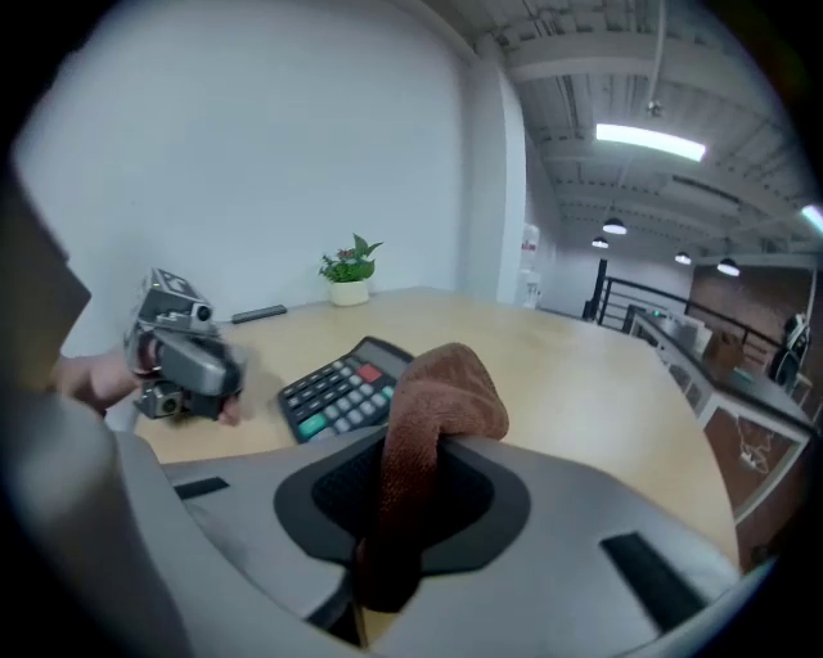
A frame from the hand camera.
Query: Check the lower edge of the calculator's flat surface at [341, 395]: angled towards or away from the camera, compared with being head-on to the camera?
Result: Towards.
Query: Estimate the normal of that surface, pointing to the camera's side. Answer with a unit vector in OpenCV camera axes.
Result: x=-0.05, y=-0.86, z=-0.50
